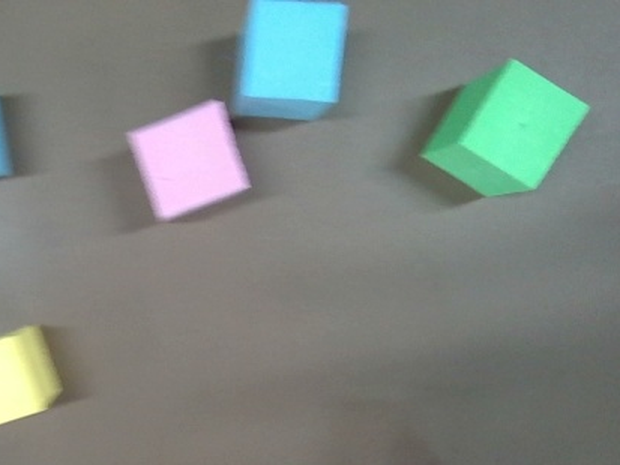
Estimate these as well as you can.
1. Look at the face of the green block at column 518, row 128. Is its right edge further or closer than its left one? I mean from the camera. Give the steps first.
Normal (right, down, forward): x=0.24, y=-0.02, z=-0.97
Result: Further
